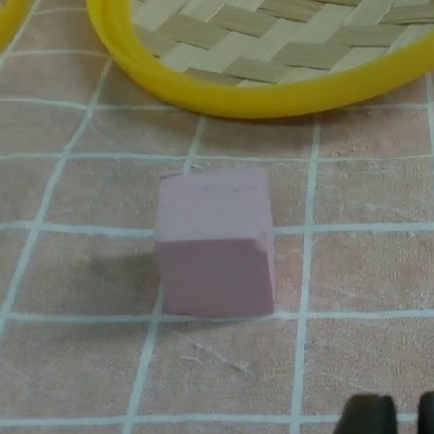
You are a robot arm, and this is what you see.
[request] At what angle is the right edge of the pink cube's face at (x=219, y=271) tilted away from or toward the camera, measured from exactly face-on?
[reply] Toward the camera by 8 degrees.
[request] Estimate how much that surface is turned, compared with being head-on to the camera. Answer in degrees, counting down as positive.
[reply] 46
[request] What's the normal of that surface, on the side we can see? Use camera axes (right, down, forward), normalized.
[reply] [-0.10, 0.67, -0.74]
